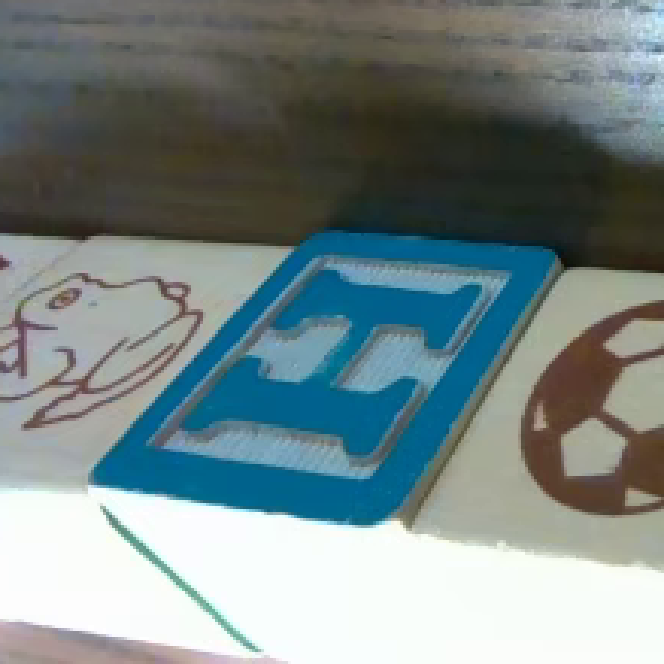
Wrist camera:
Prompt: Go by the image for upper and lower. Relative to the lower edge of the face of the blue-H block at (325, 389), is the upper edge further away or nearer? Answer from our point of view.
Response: Further away

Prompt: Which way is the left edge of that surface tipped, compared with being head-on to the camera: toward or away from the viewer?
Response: Away from the viewer

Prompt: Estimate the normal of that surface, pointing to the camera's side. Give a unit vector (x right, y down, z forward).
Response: (-0.51, -0.54, -0.67)

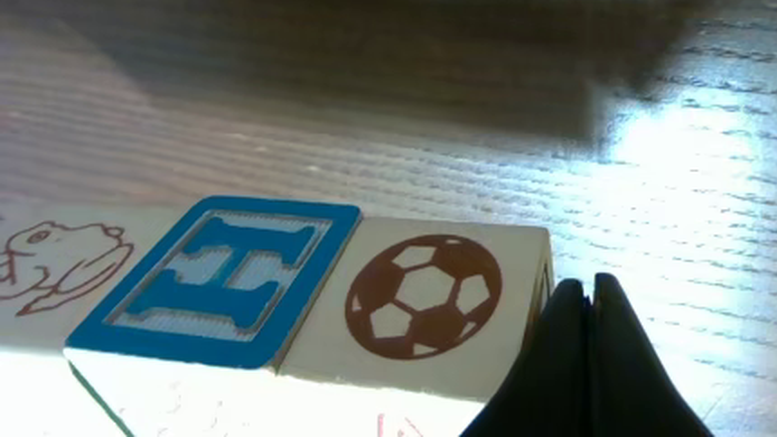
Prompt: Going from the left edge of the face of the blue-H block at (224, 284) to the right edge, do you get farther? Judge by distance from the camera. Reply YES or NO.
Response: NO

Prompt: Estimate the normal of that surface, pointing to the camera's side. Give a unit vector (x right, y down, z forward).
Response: (-0.29, -0.69, -0.66)

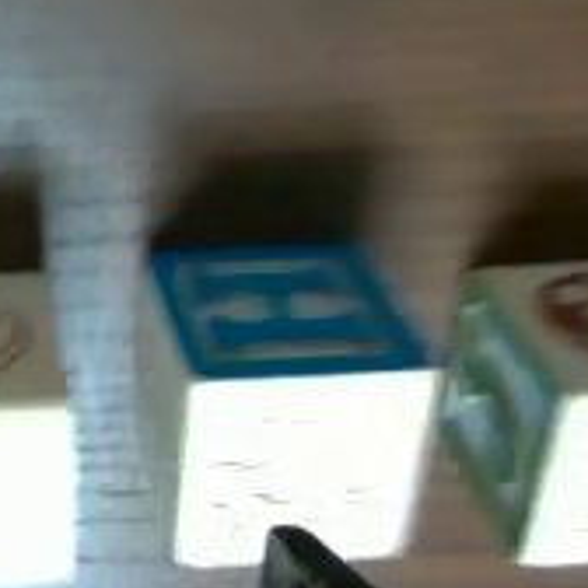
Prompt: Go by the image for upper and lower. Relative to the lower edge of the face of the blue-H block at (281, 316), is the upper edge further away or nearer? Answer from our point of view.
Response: Further away

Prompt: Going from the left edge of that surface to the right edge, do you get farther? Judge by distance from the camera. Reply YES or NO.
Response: YES

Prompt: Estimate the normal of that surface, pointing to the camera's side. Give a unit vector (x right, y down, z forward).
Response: (0.13, -0.83, -0.55)

